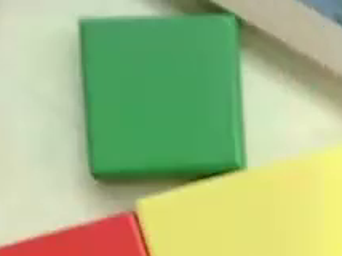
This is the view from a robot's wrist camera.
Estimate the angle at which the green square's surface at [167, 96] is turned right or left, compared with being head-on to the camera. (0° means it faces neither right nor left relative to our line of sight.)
10 degrees left
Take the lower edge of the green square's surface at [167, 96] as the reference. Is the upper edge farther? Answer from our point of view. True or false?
true
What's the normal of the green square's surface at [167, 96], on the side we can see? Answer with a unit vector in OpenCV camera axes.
(-0.17, -0.23, -0.96)
